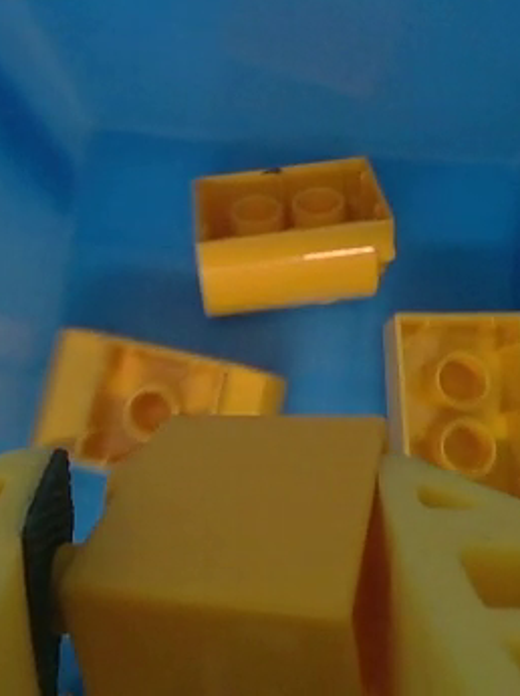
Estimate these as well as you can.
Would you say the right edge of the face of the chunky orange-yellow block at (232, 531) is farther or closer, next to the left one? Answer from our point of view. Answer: Closer.
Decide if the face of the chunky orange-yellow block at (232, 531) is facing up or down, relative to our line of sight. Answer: Up.
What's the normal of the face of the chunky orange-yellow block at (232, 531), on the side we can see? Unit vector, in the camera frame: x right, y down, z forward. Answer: (-0.12, -0.83, -0.54)
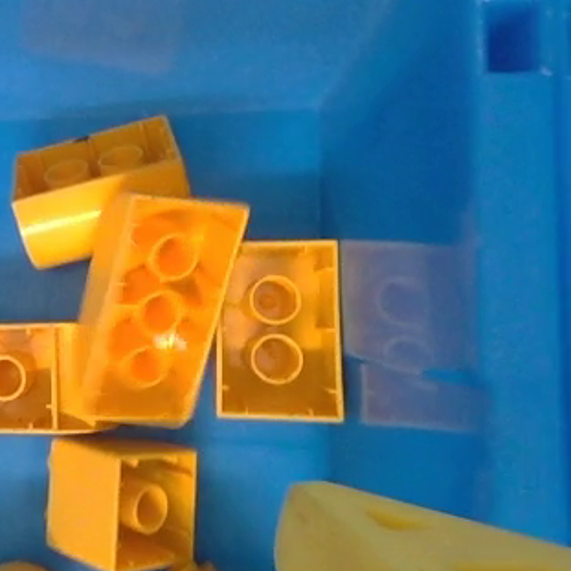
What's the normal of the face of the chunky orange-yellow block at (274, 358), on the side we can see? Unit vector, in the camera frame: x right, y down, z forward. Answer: (0.01, -0.04, -1.00)
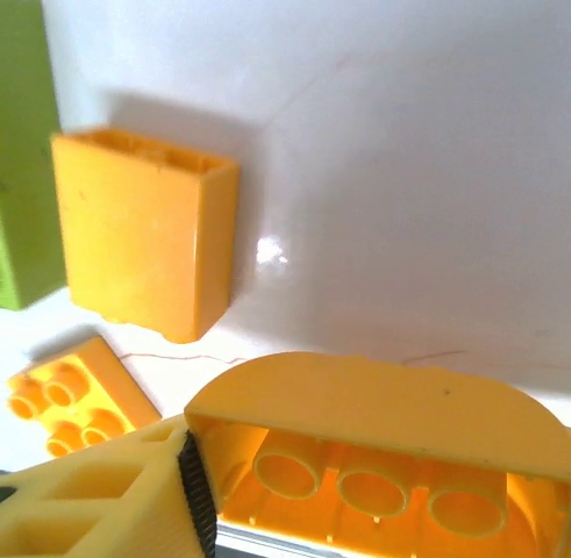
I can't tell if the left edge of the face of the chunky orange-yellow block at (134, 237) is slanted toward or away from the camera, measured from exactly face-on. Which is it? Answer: Away.
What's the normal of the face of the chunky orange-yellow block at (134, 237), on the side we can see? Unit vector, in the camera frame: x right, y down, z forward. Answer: (-0.36, 0.41, -0.84)
